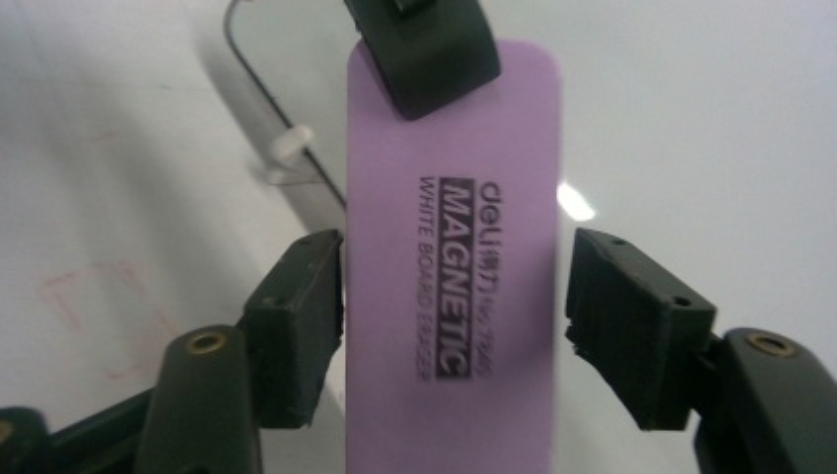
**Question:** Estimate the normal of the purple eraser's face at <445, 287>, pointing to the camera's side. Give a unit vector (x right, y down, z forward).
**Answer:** [0.00, 0.02, -1.00]

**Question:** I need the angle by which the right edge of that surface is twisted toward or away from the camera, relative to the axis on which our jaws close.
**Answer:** 0°.

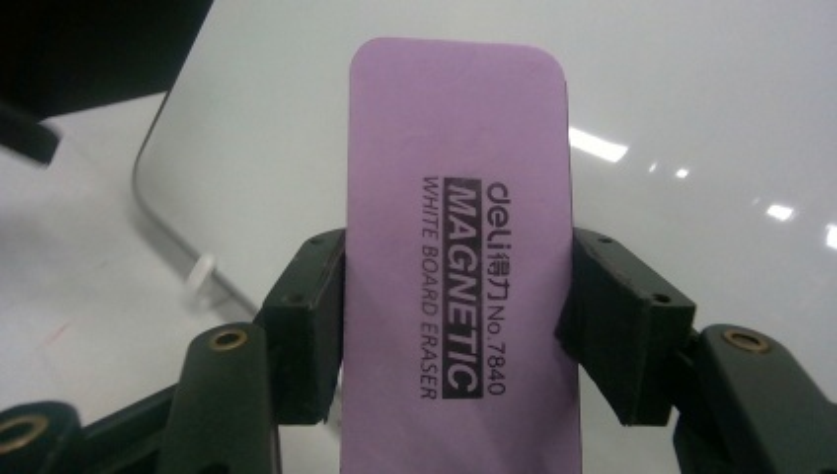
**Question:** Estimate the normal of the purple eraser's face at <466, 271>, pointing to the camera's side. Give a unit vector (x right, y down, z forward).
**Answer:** [0.06, -0.10, -0.99]

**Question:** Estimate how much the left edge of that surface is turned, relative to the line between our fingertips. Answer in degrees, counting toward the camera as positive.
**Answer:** 3

